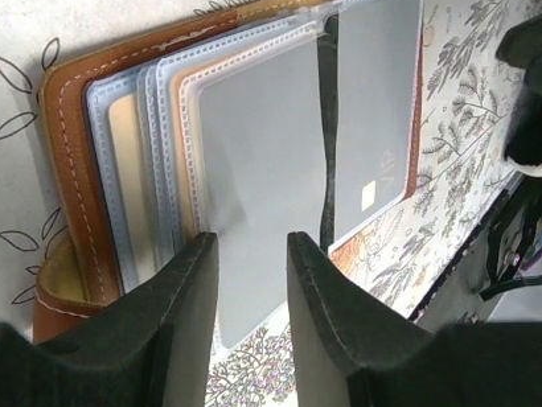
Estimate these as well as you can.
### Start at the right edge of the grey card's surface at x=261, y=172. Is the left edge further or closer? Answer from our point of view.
closer

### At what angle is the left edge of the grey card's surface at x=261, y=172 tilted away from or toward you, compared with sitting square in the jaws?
46 deg toward me

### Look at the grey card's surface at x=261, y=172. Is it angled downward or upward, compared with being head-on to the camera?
downward

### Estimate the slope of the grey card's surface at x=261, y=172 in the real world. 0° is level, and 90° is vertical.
2 deg

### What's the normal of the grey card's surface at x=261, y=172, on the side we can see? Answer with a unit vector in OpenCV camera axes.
x=0.73, y=0.37, z=-0.57

